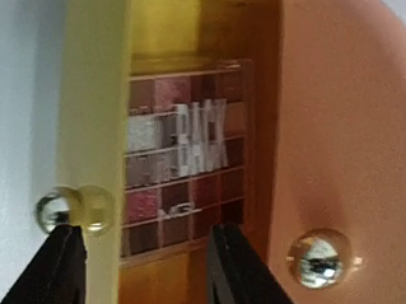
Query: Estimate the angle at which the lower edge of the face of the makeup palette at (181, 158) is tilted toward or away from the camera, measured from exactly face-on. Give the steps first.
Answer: Normal (right, down, forward): (0.55, 0.18, -0.81)
Result: Away from the camera by 13°
